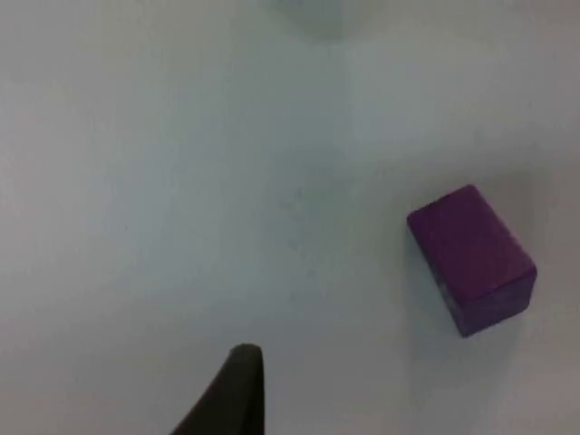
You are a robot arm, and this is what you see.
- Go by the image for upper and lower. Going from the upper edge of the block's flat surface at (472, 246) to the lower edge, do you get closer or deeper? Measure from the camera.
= Closer
